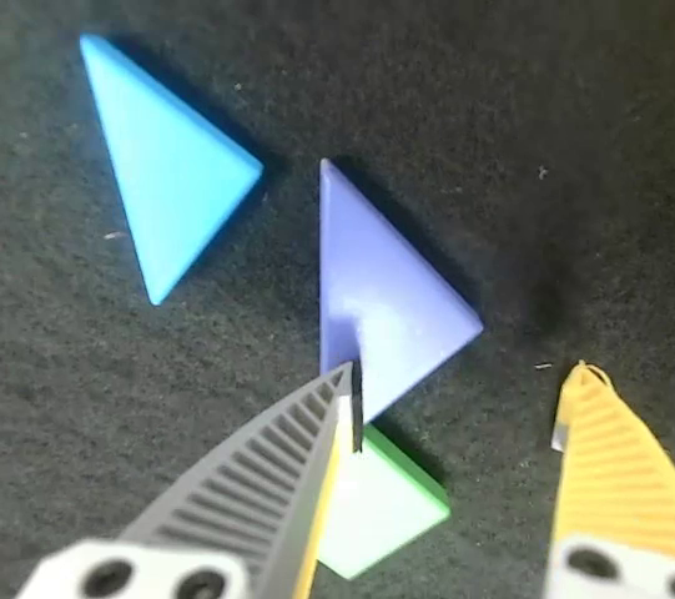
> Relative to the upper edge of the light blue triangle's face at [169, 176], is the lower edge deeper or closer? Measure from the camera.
deeper
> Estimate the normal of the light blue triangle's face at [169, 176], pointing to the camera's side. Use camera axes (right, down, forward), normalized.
(0.01, 0.42, -0.91)
